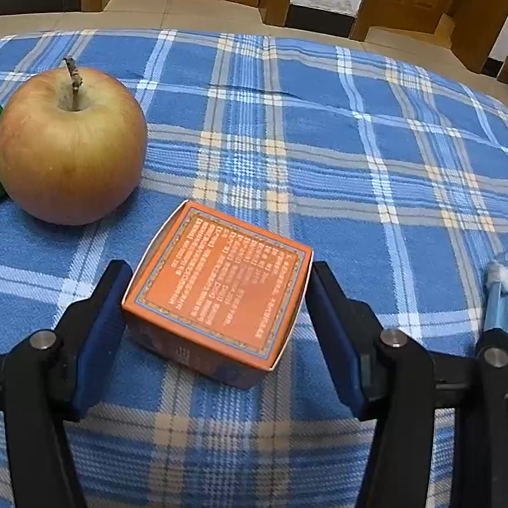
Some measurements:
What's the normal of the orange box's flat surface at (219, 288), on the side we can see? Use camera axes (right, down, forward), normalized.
x=0.17, y=-0.44, z=-0.88
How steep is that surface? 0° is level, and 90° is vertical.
4 degrees
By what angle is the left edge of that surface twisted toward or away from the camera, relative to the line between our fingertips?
5 degrees toward the camera
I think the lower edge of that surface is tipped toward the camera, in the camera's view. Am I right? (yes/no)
yes
